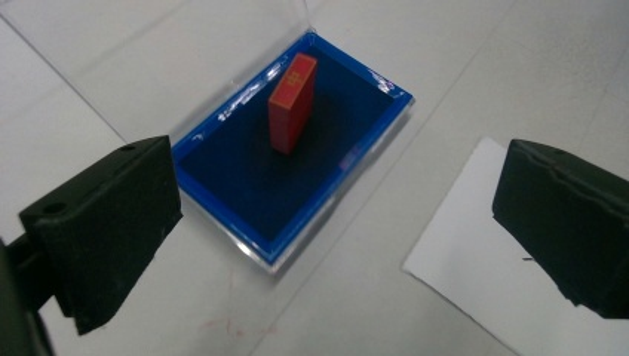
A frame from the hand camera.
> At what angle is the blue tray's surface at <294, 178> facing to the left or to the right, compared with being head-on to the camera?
to the right by 1 deg
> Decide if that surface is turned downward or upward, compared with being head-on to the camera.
upward
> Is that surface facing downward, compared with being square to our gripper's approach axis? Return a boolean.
false
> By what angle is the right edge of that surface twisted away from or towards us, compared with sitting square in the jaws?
away from us by 4 deg
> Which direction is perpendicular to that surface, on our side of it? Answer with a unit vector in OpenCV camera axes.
x=0.07, y=-0.42, z=-0.90
